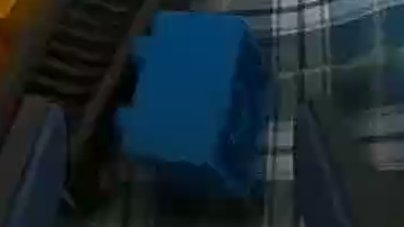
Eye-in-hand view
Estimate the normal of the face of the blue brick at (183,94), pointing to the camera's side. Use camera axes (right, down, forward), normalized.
x=-0.21, y=-0.35, z=-0.92
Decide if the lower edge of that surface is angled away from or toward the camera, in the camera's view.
toward
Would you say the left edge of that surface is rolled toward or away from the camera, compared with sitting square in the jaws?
away
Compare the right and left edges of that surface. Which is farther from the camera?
left
